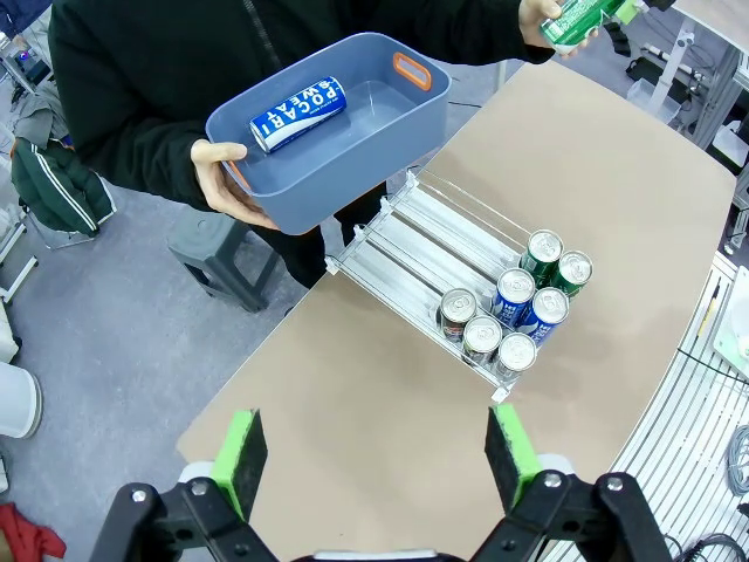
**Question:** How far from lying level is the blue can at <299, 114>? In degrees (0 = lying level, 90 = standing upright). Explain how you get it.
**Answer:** Ends: right <343, 89>; left <256, 140>
Axis, left to right (right, down, forward): (0.81, -0.57, 0.13)
Up: (-0.14, -0.37, -0.92)
Result: 2 degrees.

